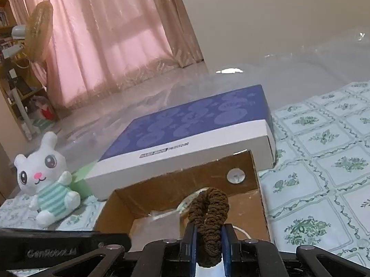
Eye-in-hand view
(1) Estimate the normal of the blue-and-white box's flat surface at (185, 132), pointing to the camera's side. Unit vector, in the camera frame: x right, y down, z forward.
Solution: x=-0.37, y=-0.85, z=-0.38
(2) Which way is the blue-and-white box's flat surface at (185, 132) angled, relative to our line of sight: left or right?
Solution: left
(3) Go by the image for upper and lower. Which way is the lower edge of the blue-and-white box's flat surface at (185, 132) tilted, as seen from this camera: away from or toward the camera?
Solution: toward
